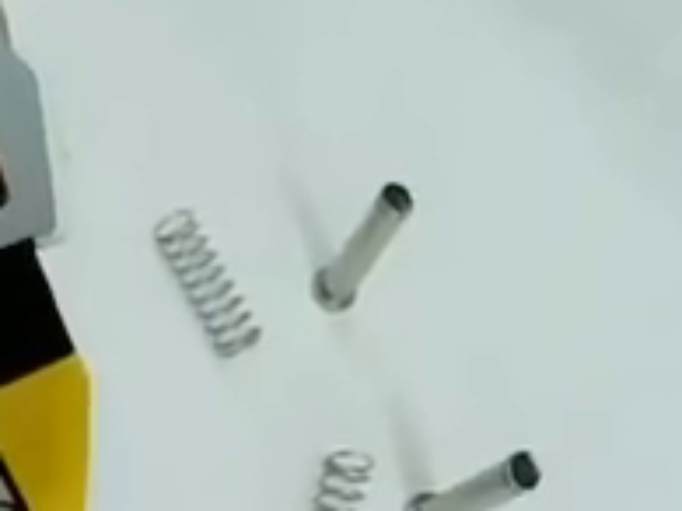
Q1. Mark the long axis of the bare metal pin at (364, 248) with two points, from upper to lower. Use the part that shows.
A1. (403, 188) and (322, 306)

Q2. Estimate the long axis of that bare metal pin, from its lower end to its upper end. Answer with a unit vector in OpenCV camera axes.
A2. (0.35, -0.50, -0.79)

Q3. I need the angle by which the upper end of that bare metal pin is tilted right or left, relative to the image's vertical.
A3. right by 35°

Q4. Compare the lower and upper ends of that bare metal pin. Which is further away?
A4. lower

